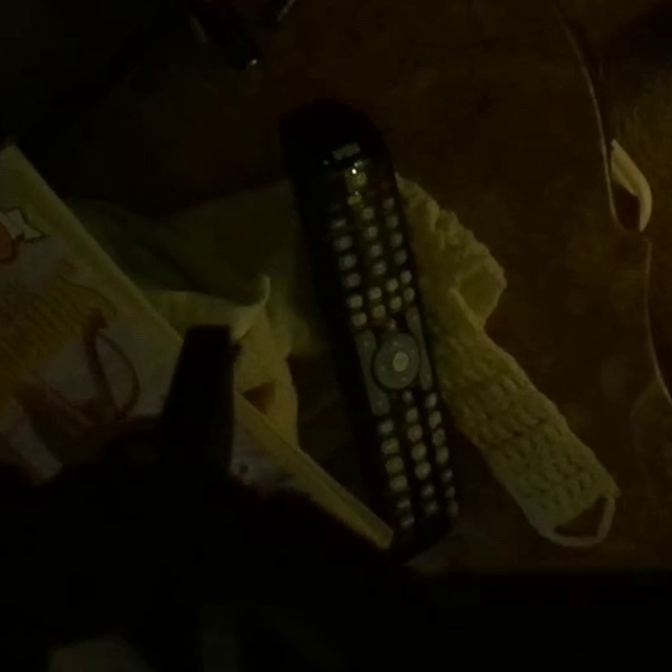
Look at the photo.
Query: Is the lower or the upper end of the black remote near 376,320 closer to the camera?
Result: The upper end
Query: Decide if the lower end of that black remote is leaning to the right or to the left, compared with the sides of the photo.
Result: To the right
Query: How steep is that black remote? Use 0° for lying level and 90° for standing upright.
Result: 4°
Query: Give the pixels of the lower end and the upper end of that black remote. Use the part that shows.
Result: 429,550 and 326,101
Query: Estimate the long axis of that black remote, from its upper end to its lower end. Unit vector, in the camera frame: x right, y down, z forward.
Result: (0.22, 0.91, 0.35)
